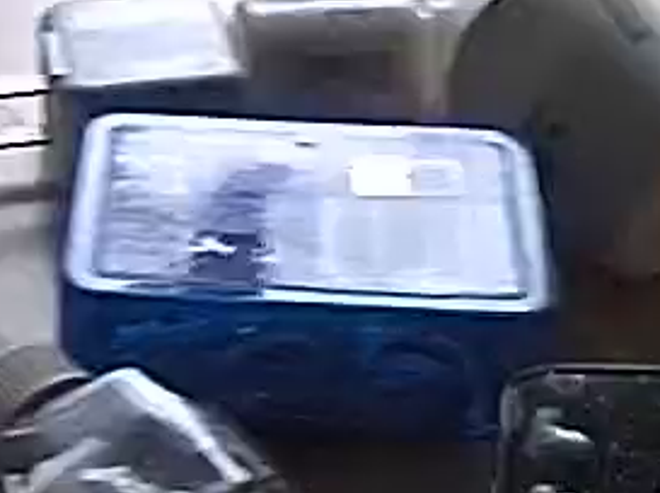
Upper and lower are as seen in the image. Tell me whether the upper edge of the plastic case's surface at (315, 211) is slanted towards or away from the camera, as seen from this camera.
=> away
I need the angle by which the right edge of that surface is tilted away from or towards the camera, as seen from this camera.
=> away by 6 degrees
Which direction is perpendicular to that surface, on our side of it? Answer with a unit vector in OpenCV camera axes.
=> x=0.06, y=-0.77, z=-0.63
